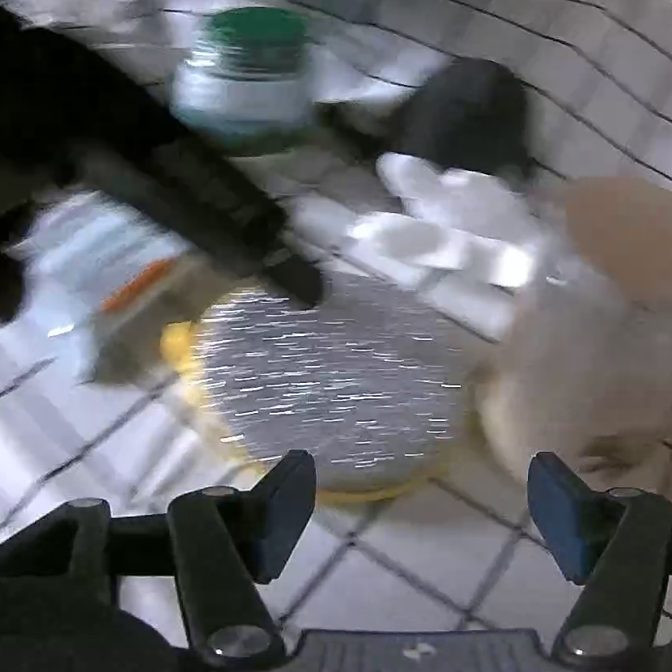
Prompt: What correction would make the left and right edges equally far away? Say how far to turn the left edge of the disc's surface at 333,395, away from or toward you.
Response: Turn it 6 deg away from me

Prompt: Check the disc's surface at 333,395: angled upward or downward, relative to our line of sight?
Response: Up

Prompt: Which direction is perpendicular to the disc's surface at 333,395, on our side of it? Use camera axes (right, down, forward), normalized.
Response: x=0.09, y=-0.58, z=-0.81

